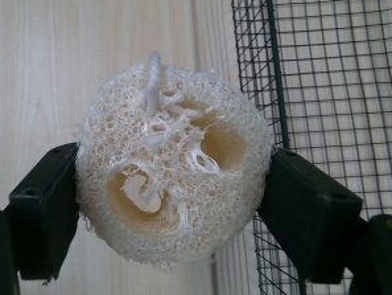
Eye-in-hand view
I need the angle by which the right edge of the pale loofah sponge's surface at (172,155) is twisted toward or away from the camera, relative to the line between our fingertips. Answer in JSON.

{"direction": "away", "degrees": 1}

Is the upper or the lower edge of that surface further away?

Lower

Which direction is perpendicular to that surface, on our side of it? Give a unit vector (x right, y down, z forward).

x=0.21, y=0.16, z=-0.96

